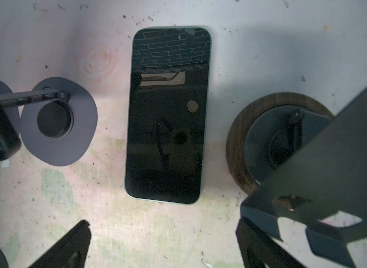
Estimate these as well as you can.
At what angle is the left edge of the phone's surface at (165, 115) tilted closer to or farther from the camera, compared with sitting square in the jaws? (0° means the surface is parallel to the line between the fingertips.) farther from the camera by 8°
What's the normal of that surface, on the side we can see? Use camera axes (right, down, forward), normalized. [0.02, -0.02, -1.00]
